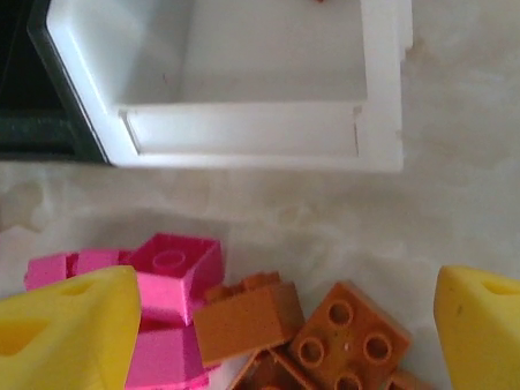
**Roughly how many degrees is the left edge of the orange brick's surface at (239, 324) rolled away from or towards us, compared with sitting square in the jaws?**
away from us by 18 degrees

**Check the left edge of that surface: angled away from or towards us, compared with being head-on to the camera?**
away from us

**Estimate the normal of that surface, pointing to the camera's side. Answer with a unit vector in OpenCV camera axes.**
[-0.36, -0.14, -0.92]

